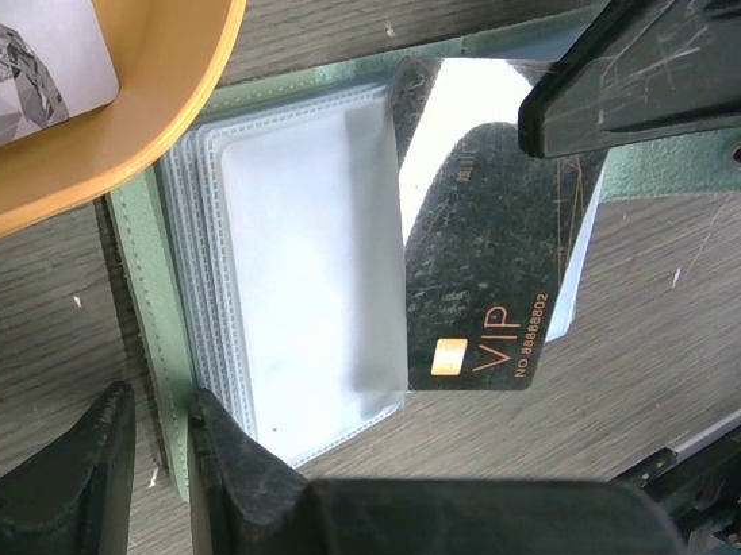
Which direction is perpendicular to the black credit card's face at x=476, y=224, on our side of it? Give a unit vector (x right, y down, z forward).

(0.31, 0.31, -0.90)

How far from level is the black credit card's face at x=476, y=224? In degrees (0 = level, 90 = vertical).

23 deg

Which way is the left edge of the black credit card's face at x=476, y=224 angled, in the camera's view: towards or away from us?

towards us

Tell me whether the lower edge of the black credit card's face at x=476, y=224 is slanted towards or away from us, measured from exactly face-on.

away from us

